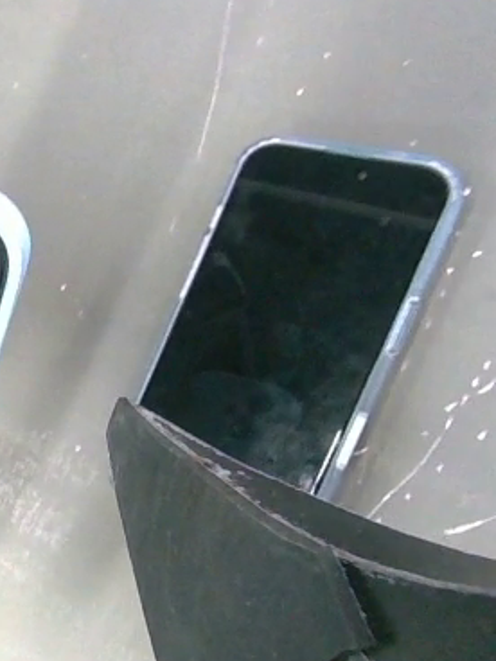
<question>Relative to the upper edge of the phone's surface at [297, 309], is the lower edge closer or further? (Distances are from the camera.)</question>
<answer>closer</answer>
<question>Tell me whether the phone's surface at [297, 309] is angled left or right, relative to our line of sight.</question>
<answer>left</answer>
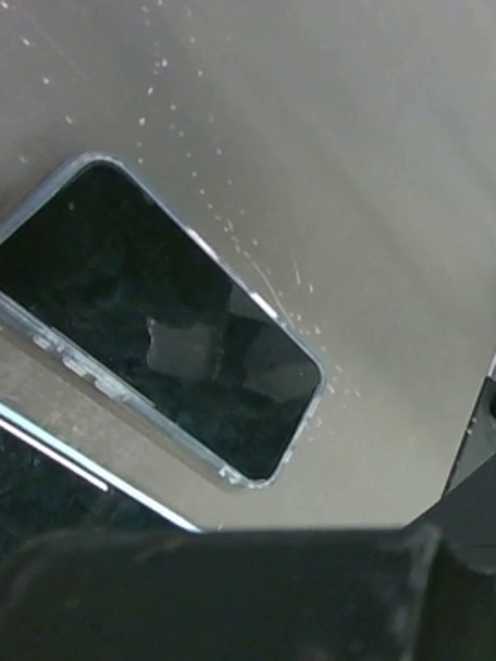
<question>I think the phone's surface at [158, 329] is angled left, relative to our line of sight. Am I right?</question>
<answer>no</answer>
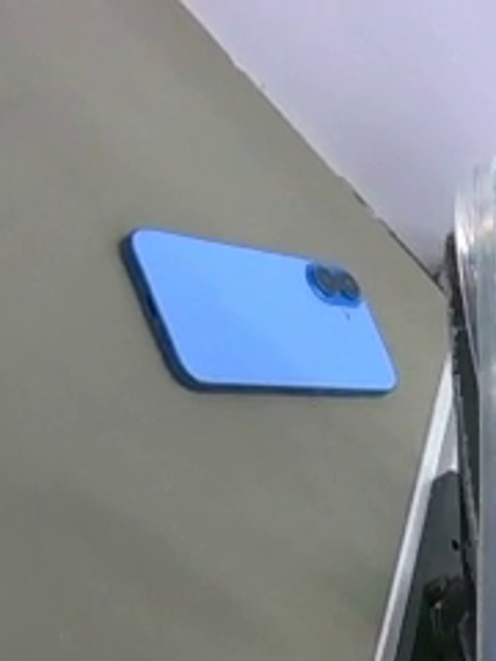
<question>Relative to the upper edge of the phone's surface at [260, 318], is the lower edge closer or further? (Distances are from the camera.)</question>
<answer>closer</answer>
